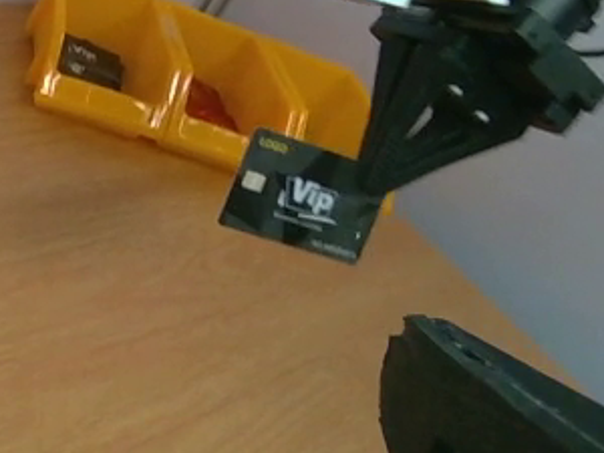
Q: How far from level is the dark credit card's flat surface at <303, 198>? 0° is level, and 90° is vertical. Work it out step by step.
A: Normal (right, down, forward): x=0.47, y=0.34, z=-0.81
Up: x=0.56, y=-0.68, z=-0.48
Result: 65°
